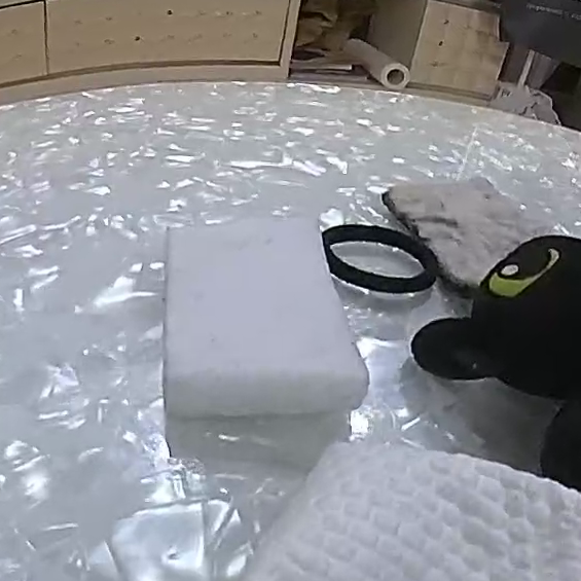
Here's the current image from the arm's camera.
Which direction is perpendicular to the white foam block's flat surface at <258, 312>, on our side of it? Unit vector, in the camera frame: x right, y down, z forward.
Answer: x=0.11, y=-0.81, z=-0.58
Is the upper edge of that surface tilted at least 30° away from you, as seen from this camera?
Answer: Yes
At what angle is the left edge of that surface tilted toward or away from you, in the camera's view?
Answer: 6° toward me
